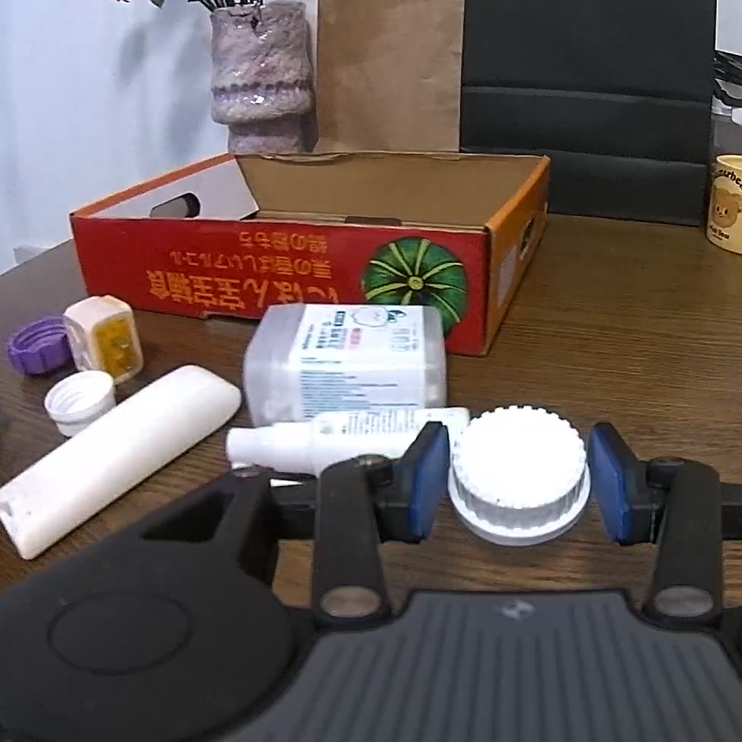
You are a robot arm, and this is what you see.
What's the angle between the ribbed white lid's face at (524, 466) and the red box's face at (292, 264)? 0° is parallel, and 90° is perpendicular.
80°
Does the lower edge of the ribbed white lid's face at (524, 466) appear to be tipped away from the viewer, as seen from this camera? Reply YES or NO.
NO
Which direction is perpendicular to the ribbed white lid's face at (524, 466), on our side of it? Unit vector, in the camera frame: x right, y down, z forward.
[-0.16, -0.73, -0.67]
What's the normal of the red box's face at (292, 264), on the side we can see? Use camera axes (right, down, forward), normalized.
[-0.38, 0.54, -0.75]
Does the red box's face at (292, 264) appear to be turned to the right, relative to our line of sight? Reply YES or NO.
NO
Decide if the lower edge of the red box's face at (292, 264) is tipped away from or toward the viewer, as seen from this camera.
away
